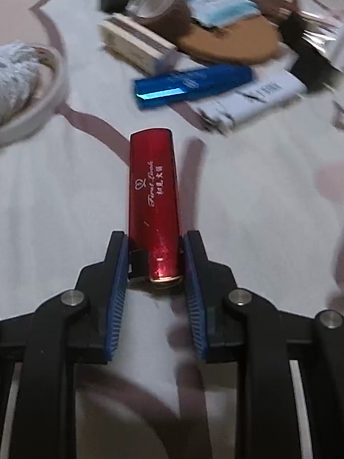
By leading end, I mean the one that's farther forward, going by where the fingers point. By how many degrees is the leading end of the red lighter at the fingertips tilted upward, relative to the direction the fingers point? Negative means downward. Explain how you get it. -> Ends: upper (149,128); lower (161,286)
Axis, lower to upper (right, down, forward): (-0.09, -0.93, 0.36)
Fingers: (-0.07, -0.46, 0.88)
Result: 41
